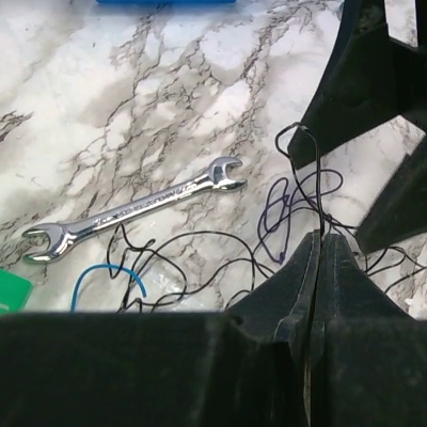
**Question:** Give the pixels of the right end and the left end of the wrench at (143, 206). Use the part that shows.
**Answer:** (243, 167) and (22, 254)

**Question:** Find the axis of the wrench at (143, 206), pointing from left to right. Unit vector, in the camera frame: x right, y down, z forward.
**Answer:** (0.86, -0.39, 0.32)

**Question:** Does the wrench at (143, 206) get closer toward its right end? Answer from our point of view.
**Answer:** No.

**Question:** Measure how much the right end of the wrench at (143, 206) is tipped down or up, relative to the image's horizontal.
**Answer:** 21 degrees up.

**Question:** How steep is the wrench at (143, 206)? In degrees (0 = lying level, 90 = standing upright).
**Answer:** 1 degree.

